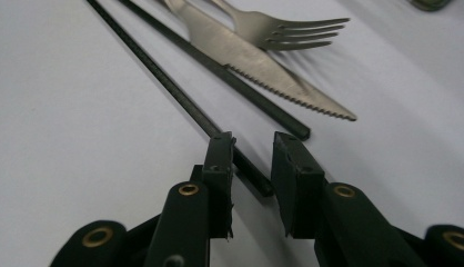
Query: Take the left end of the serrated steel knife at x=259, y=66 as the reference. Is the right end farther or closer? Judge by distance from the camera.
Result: Closer
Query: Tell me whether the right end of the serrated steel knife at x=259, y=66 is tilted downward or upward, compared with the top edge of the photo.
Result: Down
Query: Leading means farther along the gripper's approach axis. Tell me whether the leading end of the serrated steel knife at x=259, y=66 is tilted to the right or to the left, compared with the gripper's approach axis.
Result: Left
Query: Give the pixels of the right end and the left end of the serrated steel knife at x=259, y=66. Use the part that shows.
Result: x=351, y=124 and x=163, y=6
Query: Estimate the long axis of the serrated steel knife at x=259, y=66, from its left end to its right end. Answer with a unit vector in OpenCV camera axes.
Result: (0.77, 0.58, -0.27)
